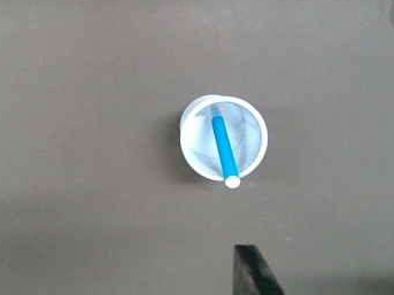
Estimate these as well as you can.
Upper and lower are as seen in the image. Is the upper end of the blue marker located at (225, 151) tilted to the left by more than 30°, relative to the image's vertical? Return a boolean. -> False
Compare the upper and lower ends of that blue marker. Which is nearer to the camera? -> Lower
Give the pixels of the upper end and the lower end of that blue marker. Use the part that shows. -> (216, 115) and (234, 188)
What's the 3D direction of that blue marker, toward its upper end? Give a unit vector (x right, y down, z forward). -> x=-0.13, y=-0.71, z=0.69
